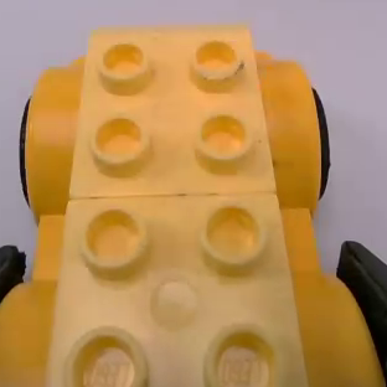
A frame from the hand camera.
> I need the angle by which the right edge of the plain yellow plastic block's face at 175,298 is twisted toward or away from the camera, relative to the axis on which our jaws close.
0 degrees
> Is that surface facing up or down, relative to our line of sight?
up
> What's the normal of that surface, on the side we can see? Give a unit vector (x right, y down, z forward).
(0.02, -0.42, -0.91)
